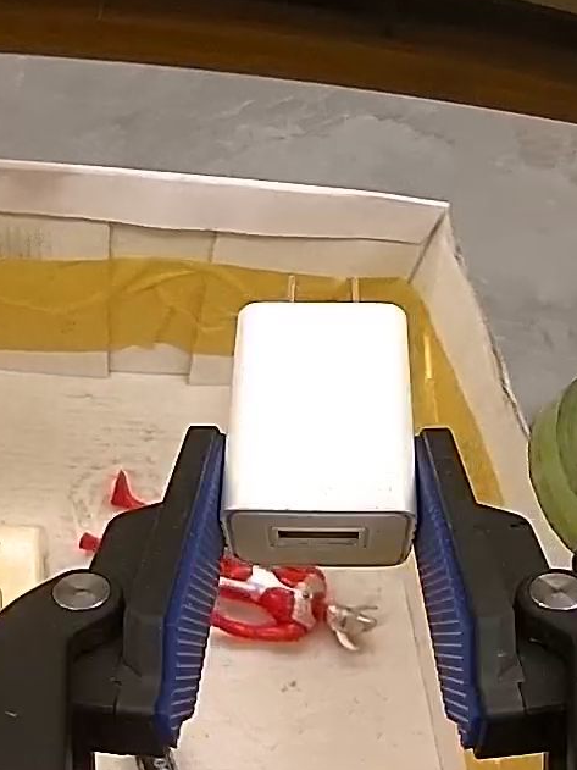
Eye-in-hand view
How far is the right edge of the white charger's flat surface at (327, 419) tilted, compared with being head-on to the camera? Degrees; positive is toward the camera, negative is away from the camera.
-2

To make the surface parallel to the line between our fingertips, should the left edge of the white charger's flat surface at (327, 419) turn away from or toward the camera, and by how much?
0 degrees

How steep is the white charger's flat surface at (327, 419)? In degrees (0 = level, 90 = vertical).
12 degrees

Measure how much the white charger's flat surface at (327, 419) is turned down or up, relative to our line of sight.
up by 32 degrees

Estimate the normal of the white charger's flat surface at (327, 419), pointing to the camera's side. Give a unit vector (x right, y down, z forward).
[-0.01, -0.57, -0.82]

